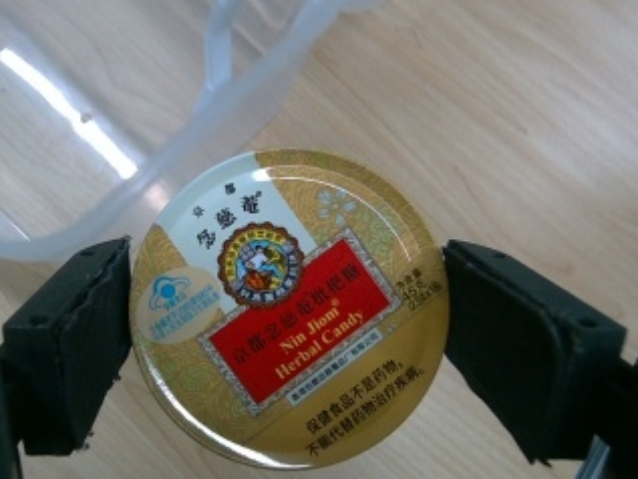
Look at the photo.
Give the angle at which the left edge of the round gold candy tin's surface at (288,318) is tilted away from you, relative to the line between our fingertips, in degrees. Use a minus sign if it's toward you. -3
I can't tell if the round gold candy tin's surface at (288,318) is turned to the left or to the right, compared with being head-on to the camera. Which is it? to the right
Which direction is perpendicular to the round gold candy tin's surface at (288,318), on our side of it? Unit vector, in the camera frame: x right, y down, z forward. [0.22, -0.05, -0.97]
